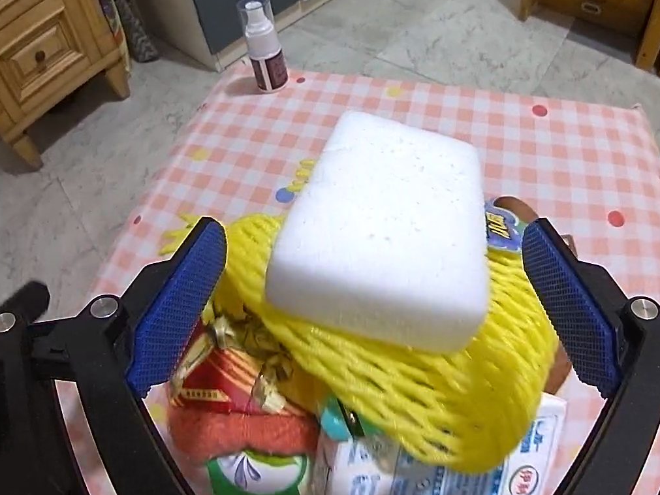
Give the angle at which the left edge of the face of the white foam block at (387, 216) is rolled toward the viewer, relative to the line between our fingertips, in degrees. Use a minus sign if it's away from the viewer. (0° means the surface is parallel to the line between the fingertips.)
12
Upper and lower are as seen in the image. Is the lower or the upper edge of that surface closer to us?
Lower.
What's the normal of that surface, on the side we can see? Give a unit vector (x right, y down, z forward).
[0.14, -0.66, -0.74]
